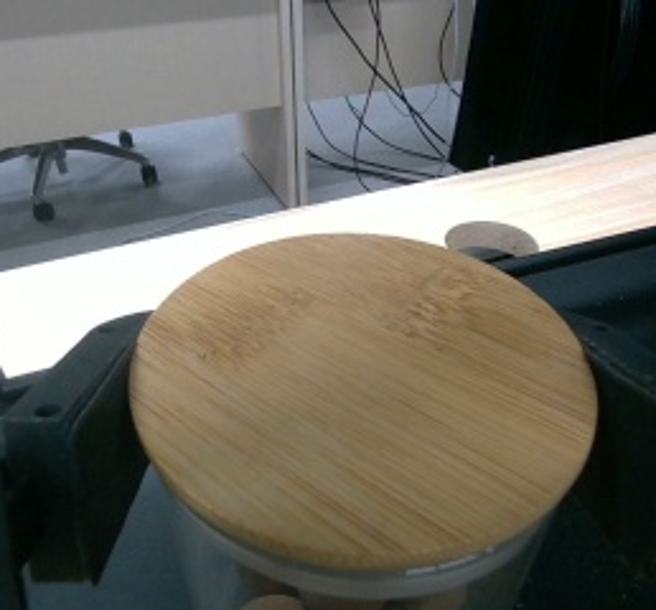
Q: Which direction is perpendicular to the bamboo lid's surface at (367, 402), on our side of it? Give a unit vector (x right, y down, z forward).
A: [0.04, -0.76, -0.64]
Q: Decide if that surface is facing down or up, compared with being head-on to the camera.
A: up
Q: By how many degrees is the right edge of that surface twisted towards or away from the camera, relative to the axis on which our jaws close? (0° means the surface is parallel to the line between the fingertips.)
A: away from the camera by 1°
